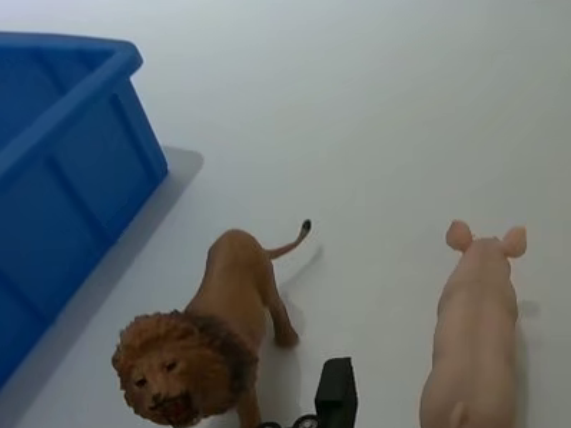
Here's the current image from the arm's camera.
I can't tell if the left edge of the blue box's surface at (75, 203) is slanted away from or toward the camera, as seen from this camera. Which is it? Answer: Toward the camera.
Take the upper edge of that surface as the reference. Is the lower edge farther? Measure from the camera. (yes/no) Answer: Yes.
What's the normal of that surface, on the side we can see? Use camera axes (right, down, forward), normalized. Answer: [0.93, 0.13, -0.35]
